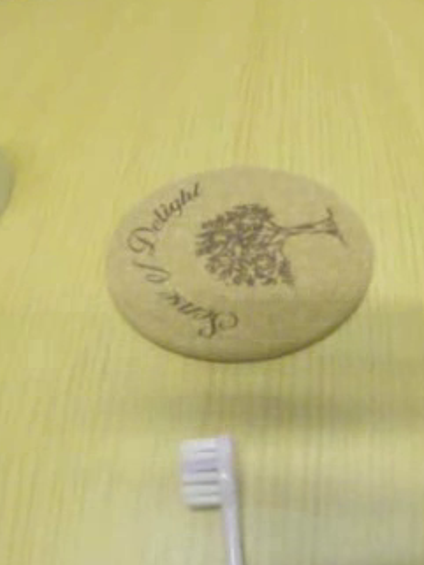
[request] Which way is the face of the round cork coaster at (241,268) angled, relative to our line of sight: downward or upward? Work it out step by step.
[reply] Normal (right, down, forward): [-0.08, -0.59, -0.81]
Result: Up
